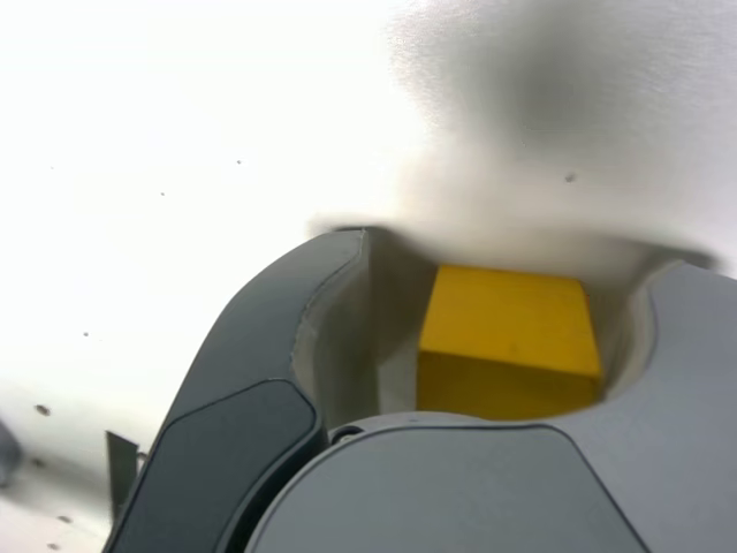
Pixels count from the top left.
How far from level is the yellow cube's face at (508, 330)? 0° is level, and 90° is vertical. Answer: 86°
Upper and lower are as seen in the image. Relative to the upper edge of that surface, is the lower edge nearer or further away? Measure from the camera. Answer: nearer
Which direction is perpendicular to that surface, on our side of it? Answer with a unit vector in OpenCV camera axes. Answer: [-0.04, -0.82, -0.57]
